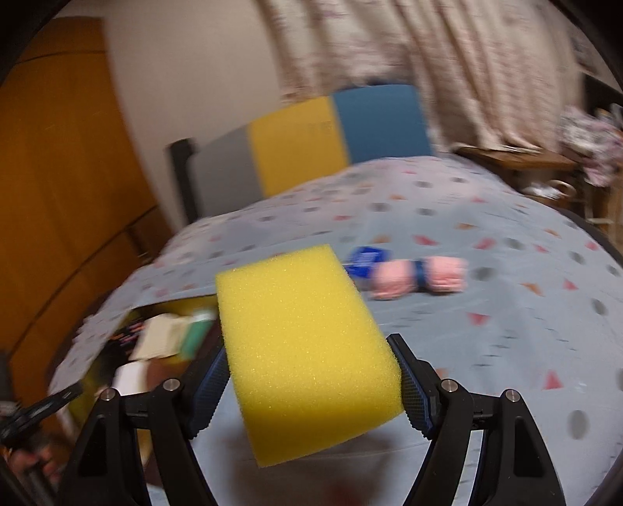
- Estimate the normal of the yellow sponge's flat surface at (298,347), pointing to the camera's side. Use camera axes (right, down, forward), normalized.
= x=0.00, y=-0.74, z=-0.68
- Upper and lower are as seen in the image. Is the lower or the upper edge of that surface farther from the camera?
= The upper edge
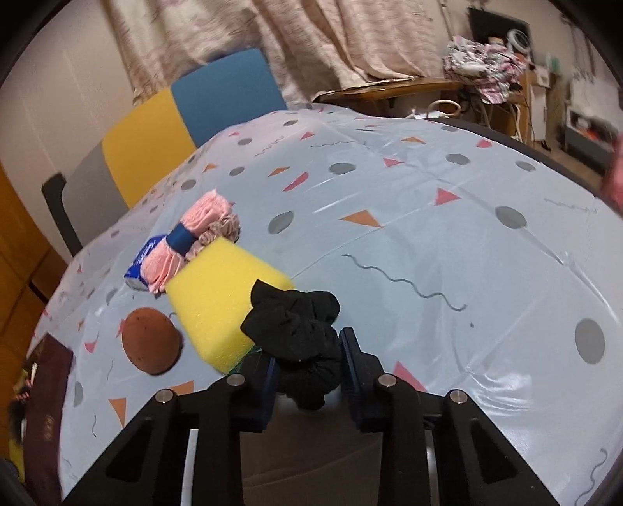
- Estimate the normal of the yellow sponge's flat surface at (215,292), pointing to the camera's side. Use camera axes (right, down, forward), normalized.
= x=-0.30, y=-0.70, z=-0.65
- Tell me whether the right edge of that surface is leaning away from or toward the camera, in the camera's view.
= Toward
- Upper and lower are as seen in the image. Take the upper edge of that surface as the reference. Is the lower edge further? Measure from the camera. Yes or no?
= No
